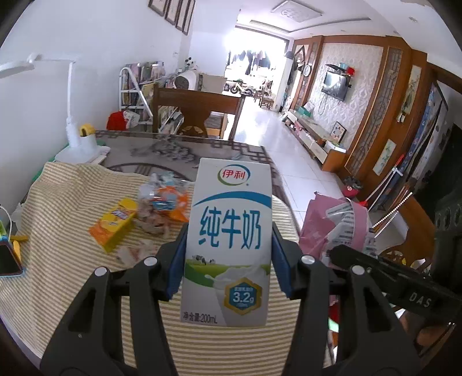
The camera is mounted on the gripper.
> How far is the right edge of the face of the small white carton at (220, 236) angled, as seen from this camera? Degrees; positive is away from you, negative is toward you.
-7
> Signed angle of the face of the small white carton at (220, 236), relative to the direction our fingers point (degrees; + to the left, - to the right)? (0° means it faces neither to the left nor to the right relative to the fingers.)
6
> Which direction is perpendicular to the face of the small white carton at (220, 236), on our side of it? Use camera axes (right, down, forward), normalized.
(-0.06, -0.38, -0.92)
